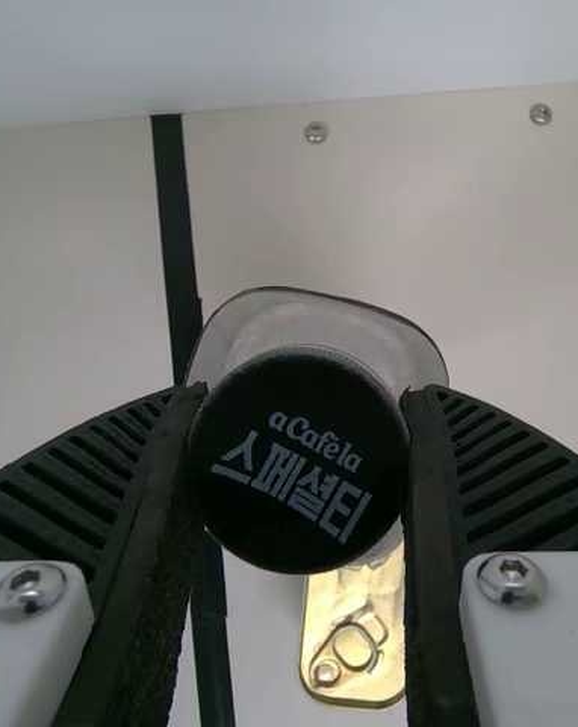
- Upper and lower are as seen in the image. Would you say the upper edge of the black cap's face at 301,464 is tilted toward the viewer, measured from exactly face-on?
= Yes
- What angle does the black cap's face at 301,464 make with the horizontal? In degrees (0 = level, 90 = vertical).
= 13°
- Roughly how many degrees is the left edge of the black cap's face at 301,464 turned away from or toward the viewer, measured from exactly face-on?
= 5° away
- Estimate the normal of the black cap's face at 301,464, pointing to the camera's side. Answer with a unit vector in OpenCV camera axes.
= (-0.11, 0.10, -0.99)
